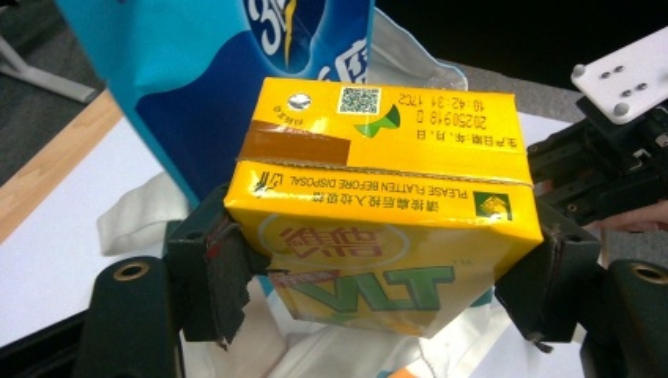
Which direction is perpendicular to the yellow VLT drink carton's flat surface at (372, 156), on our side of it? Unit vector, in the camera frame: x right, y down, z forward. [-0.03, -0.46, -0.89]
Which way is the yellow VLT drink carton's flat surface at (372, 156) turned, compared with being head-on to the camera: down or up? Up
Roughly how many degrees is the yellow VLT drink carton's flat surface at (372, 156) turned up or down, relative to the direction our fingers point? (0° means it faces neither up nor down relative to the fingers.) 45° up
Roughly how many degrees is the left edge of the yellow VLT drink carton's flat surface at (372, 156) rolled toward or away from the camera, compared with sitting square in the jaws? 2° away
